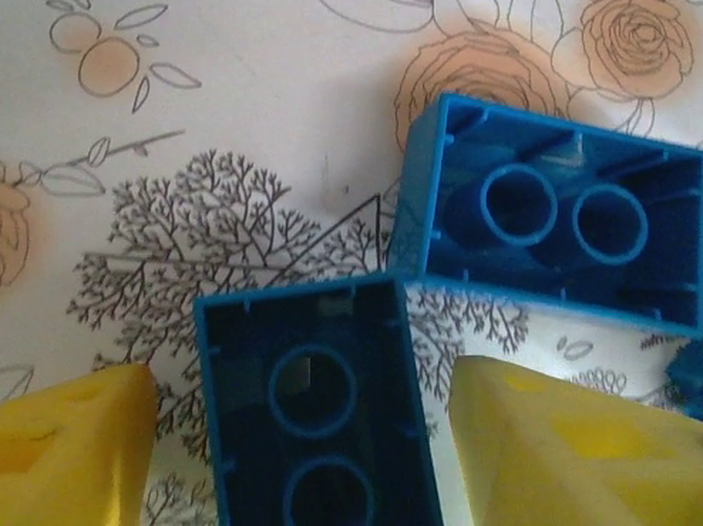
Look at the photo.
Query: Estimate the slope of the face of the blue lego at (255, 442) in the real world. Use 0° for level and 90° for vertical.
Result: 1°.
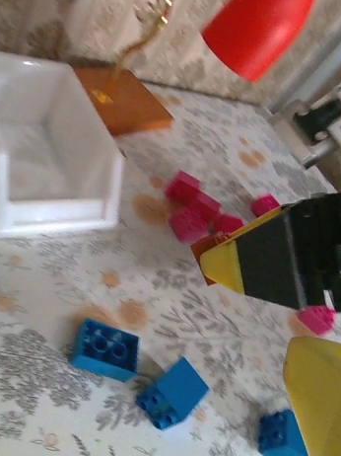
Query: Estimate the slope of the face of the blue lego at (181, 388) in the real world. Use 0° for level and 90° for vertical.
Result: 1°.
